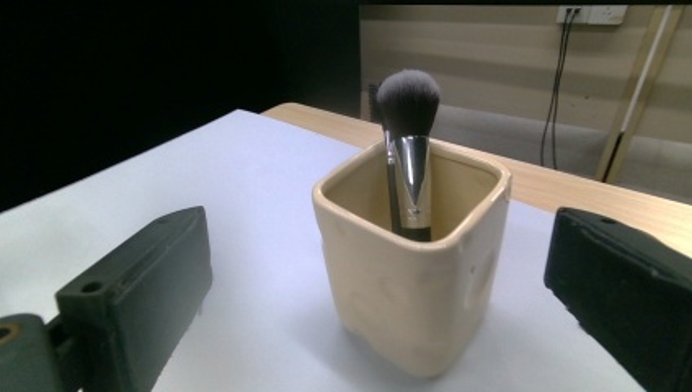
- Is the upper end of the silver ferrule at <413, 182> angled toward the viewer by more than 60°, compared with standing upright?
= No
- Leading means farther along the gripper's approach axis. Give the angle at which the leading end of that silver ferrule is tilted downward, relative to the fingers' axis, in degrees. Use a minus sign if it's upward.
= -73
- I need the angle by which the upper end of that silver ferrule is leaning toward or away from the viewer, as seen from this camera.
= 0°
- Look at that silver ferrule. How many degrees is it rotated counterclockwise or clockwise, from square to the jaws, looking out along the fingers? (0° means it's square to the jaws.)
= CCW by 5°
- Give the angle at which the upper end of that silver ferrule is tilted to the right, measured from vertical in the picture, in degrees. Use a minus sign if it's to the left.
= -5
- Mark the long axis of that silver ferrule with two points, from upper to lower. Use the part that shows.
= <409, 136> and <417, 228>
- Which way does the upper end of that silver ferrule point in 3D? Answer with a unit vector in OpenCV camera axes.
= x=-0.09, y=-1.00, z=-0.01
